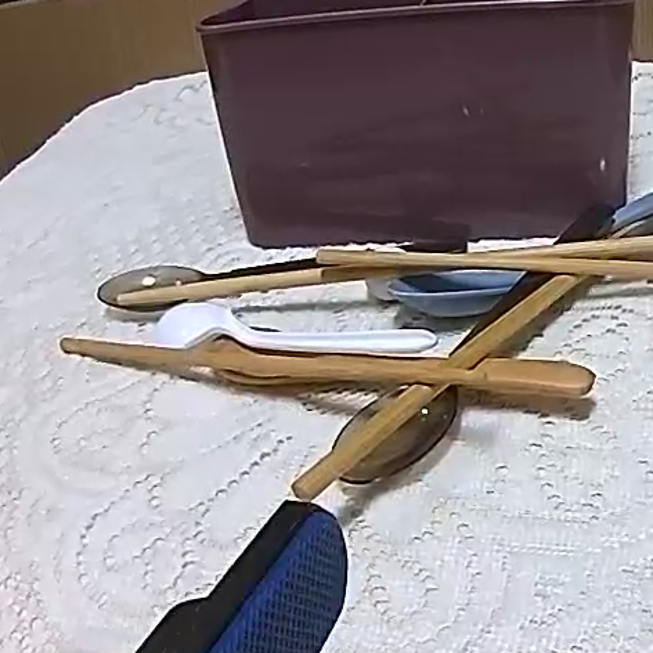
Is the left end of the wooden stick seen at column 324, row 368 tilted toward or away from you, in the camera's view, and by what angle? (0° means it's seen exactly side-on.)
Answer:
34 degrees away from me
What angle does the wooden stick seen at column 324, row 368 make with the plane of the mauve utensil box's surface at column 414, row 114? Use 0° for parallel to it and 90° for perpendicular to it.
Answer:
12 degrees
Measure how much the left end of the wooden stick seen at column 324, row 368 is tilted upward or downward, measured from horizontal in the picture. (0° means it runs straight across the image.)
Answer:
4 degrees upward
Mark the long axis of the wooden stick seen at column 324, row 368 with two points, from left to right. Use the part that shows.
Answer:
column 61, row 347 and column 592, row 380
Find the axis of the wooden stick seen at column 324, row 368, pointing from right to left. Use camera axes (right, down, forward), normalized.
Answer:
[-0.86, -0.03, 0.51]
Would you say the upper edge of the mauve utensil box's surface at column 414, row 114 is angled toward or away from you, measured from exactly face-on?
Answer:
Toward me
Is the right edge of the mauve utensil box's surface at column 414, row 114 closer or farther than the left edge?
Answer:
Closer
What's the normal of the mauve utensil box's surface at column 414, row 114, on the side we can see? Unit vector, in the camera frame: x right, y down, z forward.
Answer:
[-0.23, 0.59, -0.78]
